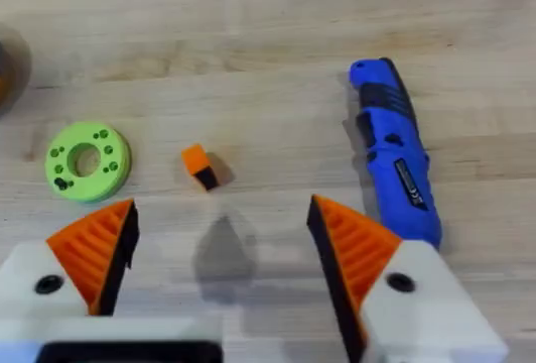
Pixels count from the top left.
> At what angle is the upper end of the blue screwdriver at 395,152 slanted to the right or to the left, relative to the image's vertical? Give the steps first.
Ends: upper 372,56; lower 417,251
Result: 13° to the left.
